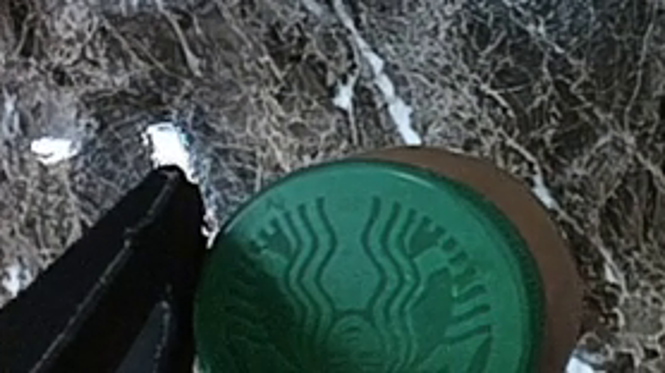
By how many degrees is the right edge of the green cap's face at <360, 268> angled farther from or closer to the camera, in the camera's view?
closer by 14 degrees
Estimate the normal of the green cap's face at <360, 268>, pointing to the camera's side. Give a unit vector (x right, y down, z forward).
[-0.27, -0.09, -0.96]
